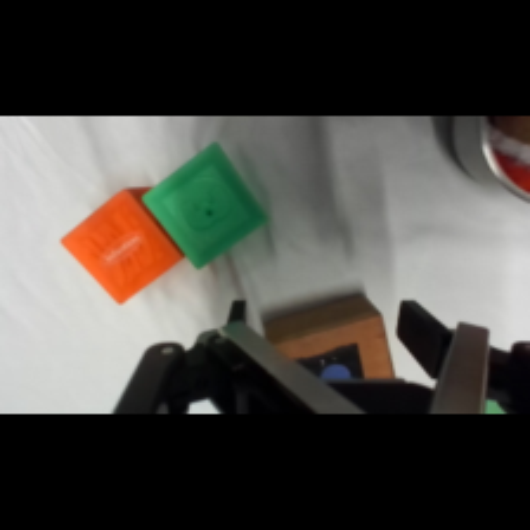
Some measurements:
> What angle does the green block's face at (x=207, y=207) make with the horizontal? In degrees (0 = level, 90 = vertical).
0 degrees.
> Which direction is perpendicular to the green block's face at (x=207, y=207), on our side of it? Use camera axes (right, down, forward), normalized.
(0.00, 0.26, -0.97)
